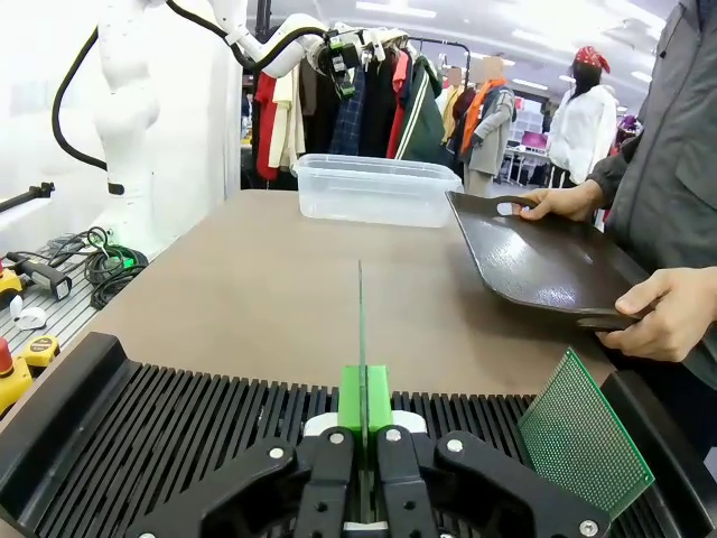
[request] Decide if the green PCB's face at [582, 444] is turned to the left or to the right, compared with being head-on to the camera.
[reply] Left
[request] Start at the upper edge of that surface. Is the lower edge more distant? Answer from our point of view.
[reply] No
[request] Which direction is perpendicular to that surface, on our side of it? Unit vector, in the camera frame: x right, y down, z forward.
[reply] x=-0.95, y=-0.29, z=-0.11
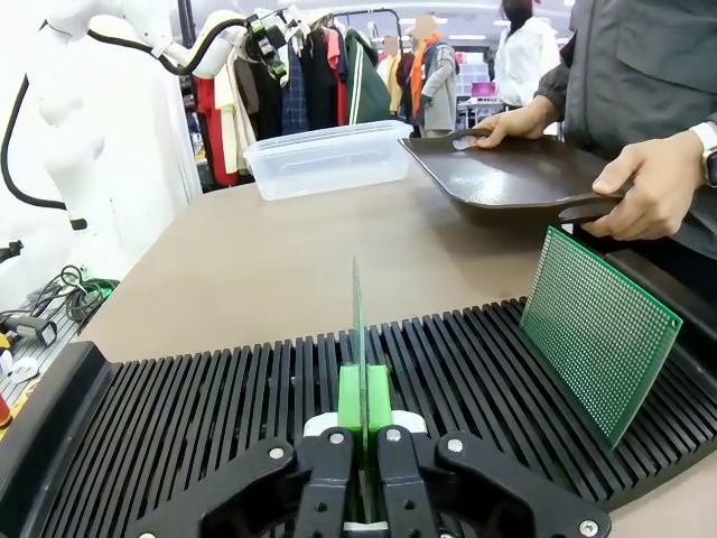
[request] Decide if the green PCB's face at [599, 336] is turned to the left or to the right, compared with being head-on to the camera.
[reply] Left
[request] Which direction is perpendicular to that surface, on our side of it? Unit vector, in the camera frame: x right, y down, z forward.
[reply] x=-0.99, y=-0.06, z=-0.15
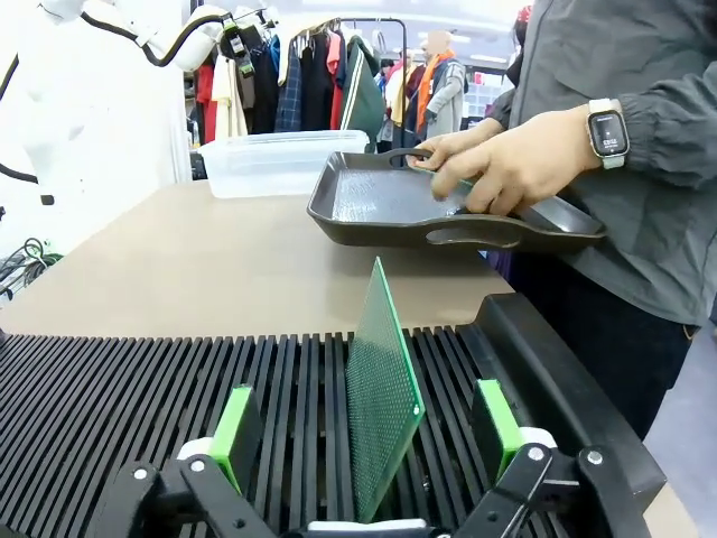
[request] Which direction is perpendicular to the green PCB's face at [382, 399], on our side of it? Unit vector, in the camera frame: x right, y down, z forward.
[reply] x=-0.97, y=-0.18, z=-0.15
